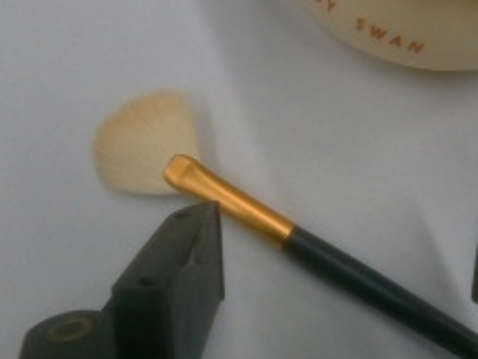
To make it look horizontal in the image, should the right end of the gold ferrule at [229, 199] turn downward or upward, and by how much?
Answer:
Turn it upward by 30°
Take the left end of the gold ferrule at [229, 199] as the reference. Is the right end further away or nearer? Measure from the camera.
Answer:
Nearer
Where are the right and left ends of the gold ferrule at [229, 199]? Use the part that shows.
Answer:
[289, 234] and [168, 163]
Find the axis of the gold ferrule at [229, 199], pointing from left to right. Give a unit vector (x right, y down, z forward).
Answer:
(0.85, 0.49, -0.20)
